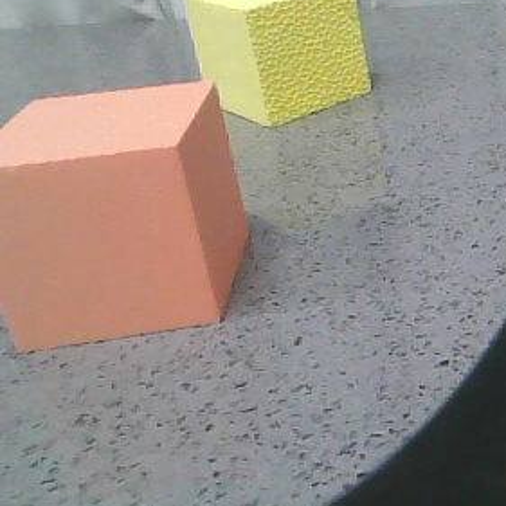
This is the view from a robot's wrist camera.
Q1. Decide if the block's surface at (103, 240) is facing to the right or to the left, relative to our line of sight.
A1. To the left.

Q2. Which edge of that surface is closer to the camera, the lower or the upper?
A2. The upper edge.

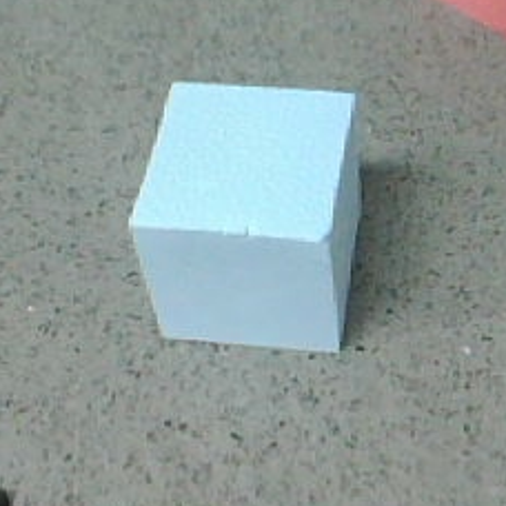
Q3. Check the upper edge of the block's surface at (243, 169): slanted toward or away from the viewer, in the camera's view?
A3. Away from the viewer.

